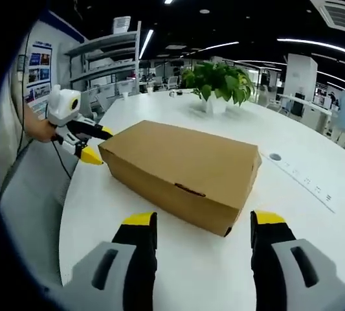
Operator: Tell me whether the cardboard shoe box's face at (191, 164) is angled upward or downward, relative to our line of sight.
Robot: Up.
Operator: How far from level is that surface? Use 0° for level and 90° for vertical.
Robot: 0°.
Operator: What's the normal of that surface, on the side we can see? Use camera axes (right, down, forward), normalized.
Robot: [-0.09, -0.83, -0.55]
